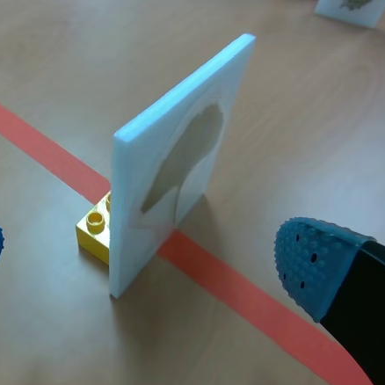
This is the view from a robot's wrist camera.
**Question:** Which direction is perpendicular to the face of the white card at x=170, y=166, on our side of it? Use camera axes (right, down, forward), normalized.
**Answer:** [0.85, 0.49, -0.22]

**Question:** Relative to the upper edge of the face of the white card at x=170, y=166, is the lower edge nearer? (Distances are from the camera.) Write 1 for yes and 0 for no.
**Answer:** 0

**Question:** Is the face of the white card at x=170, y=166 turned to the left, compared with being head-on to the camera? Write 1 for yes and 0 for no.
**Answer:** 0

